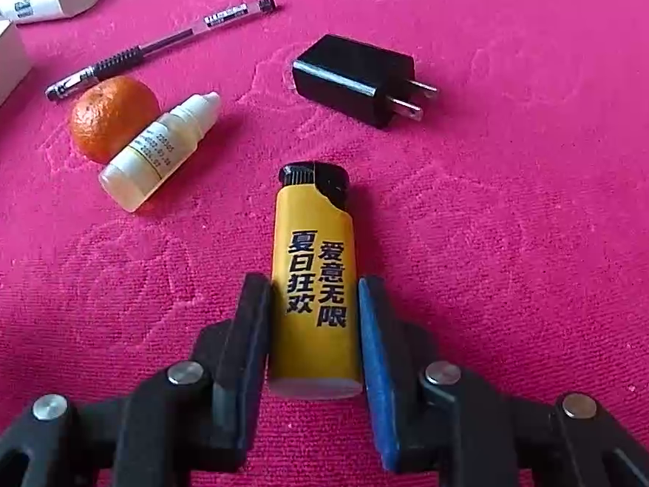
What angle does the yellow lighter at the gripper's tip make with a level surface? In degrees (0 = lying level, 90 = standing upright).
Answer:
7 degrees
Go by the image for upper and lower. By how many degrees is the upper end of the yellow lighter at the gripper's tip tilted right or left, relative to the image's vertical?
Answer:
2 degrees left
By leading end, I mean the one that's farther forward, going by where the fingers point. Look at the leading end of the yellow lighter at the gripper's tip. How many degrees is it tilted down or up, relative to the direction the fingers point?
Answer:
27 degrees up
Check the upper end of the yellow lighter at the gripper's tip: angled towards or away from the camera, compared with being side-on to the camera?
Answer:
away from the camera
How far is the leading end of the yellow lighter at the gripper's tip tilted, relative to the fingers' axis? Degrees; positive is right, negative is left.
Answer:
-2
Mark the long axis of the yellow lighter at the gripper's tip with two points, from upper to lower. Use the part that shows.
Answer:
column 310, row 161 and column 319, row 399
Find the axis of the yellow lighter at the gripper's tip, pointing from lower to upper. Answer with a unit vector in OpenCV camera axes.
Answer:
[-0.05, -0.78, 0.62]
